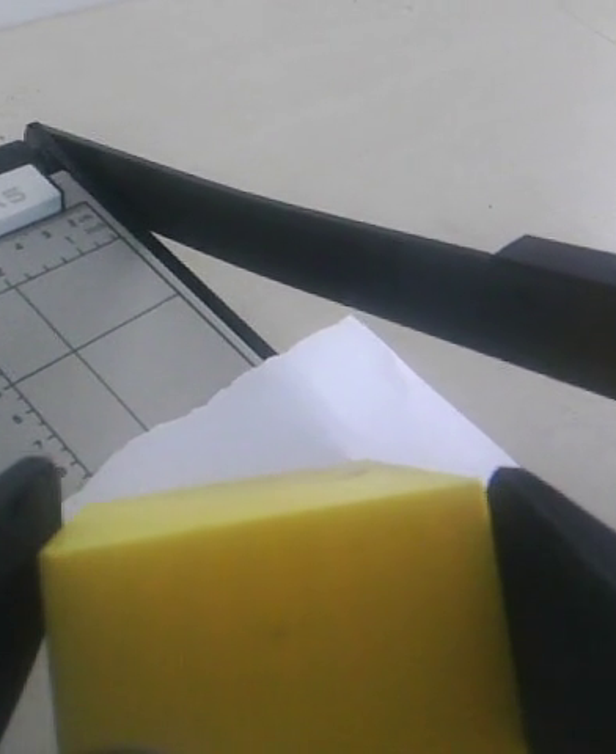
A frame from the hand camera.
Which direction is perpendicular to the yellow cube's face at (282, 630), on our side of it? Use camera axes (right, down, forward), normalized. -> (0.26, -0.16, -0.95)
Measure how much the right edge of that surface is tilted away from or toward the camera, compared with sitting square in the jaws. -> 11° away
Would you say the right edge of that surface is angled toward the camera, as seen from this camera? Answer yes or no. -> No
